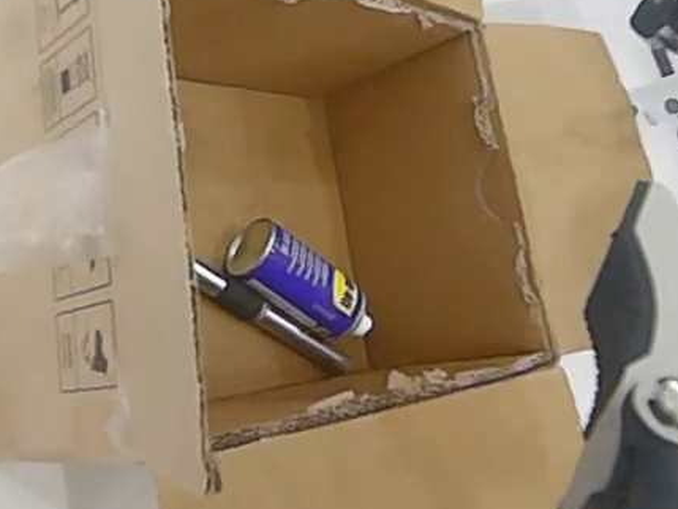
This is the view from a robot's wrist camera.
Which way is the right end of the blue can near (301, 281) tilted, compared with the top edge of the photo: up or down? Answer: Down
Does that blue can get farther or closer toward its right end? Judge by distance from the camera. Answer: Farther
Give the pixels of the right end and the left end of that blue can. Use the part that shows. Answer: (368, 331) and (237, 233)
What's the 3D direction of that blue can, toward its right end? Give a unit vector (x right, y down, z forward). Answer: (0.68, 0.53, 0.51)
